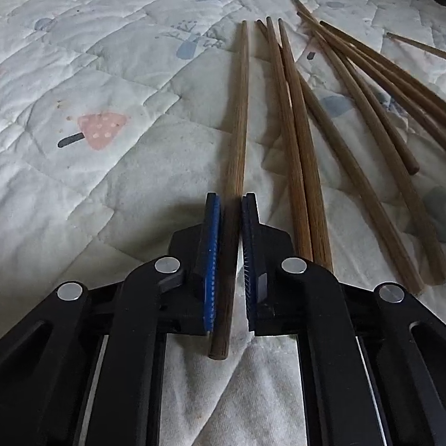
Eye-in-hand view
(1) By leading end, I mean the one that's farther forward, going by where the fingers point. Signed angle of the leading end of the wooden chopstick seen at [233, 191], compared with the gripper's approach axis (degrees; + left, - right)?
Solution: -5
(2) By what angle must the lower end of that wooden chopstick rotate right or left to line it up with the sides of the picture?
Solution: turn it 5° right
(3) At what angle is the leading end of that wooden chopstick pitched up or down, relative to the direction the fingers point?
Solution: 27° up
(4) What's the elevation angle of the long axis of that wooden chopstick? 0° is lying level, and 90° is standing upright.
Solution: 0°
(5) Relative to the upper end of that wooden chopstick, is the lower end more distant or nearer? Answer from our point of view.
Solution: nearer
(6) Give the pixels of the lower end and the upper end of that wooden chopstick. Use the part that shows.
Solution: [218, 359] and [247, 21]
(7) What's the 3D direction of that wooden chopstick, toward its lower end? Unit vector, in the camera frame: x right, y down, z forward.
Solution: x=-0.09, y=0.86, z=-0.50
